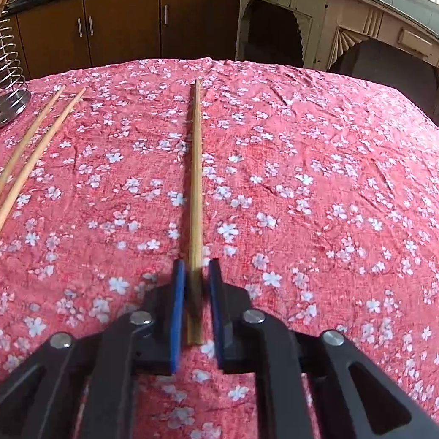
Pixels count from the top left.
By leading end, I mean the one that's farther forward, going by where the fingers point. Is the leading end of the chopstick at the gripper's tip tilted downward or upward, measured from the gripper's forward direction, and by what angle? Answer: upward by 35°
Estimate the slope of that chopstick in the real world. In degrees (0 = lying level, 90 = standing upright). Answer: 1°
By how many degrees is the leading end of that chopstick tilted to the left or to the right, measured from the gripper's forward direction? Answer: 0°
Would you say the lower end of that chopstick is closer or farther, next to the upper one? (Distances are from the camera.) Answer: closer
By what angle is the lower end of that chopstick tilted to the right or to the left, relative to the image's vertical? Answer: to the left by 1°
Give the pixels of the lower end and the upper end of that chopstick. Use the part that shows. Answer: column 194, row 344 and column 197, row 78
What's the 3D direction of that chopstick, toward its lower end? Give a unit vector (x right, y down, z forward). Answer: [0.05, 0.80, -0.60]
